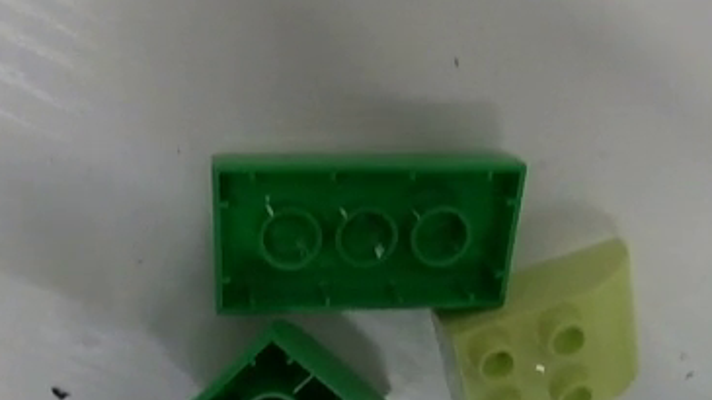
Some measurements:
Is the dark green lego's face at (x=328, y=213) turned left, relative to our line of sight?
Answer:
nope
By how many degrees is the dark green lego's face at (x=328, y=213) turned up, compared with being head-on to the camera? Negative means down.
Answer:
-19
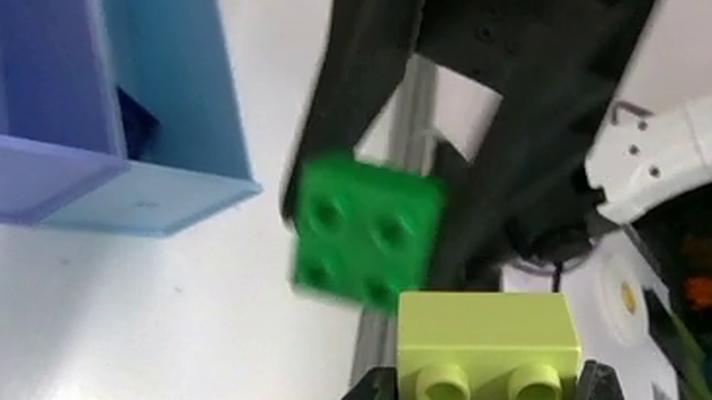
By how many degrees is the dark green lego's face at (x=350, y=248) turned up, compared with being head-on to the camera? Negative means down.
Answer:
-15
